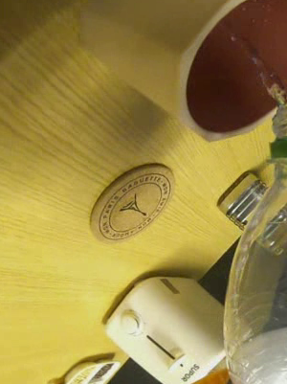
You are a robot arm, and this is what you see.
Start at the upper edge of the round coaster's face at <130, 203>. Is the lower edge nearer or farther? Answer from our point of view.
farther

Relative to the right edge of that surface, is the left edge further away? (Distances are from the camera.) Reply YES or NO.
NO

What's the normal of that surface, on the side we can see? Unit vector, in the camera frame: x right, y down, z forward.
x=0.61, y=0.52, z=-0.60

